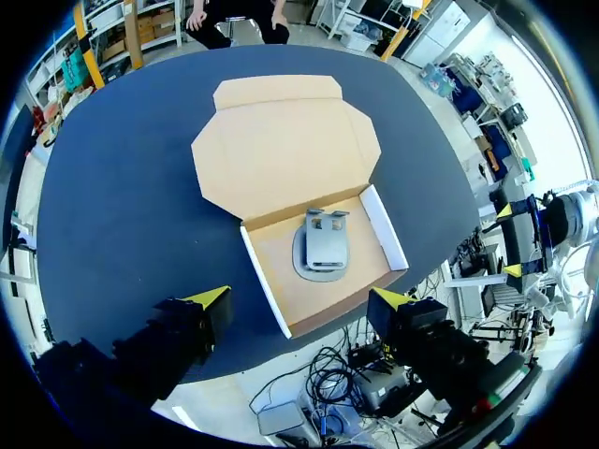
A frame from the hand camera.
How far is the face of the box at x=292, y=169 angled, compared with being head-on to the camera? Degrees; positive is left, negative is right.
-21
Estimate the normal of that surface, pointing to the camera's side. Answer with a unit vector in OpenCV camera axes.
[0.38, 0.03, -0.92]
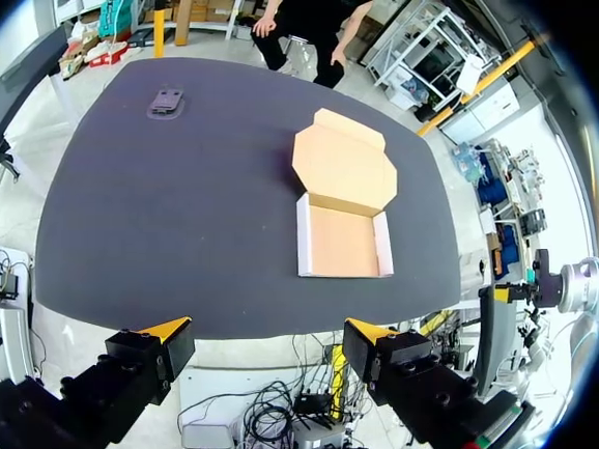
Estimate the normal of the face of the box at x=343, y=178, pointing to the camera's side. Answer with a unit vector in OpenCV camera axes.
[0.41, 0.01, -0.91]
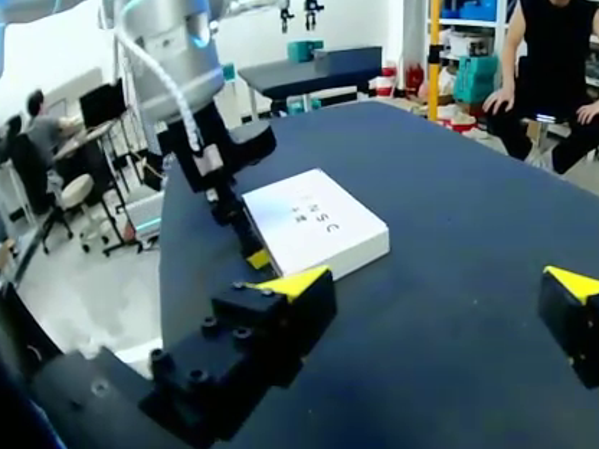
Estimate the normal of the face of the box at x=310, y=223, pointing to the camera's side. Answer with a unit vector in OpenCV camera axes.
[-0.19, -0.78, -0.60]
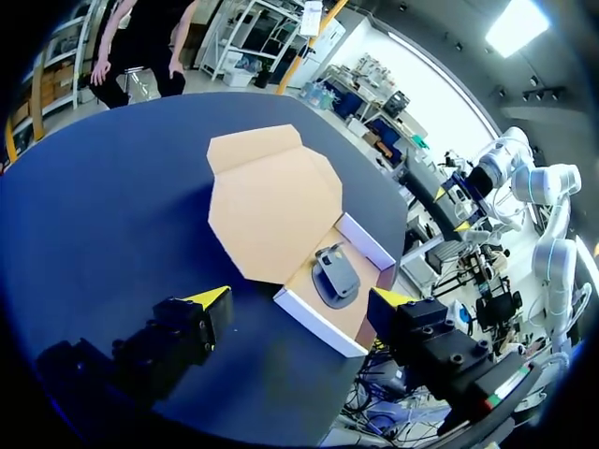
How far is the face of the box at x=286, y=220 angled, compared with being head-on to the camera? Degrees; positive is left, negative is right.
-45
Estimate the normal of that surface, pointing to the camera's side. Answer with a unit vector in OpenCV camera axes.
[0.71, -0.30, -0.64]
